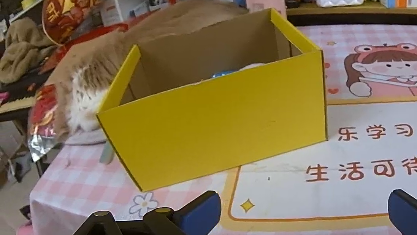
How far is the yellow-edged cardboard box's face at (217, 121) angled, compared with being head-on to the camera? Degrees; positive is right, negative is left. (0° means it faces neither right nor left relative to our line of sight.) 6
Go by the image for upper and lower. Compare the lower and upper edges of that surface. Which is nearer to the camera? upper
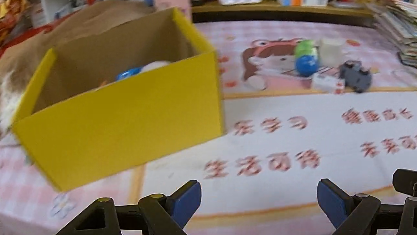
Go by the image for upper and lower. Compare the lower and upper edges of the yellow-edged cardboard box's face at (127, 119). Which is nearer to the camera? upper
